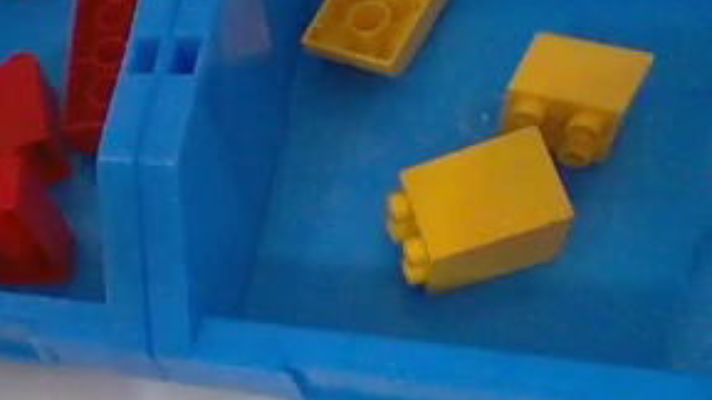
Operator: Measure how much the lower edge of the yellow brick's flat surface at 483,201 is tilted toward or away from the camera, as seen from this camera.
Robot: 25 degrees toward the camera.
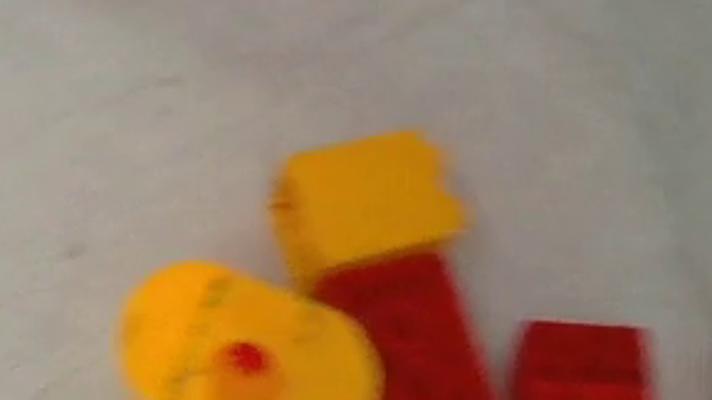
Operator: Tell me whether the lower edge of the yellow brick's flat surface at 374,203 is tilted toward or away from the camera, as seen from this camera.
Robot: Toward the camera.
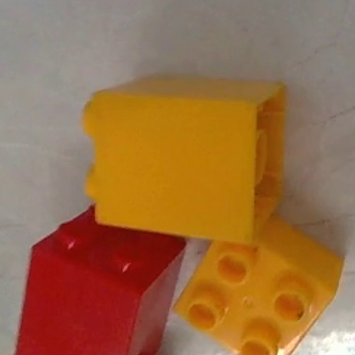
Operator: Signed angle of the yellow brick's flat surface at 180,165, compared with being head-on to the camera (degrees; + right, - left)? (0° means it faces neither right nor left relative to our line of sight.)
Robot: -22
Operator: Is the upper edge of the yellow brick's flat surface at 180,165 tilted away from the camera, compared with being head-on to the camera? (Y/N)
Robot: N
